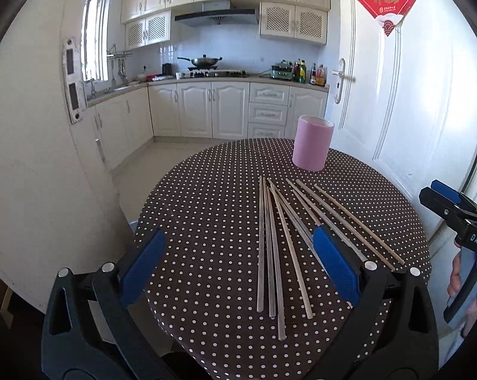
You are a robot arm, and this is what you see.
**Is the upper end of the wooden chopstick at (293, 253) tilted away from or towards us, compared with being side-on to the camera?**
away from us

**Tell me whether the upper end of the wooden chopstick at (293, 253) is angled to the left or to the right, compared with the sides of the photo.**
to the left

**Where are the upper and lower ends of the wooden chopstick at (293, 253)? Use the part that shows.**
(272, 187) and (310, 318)

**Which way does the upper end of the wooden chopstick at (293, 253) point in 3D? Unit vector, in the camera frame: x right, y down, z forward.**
x=-0.06, y=-0.61, z=0.79

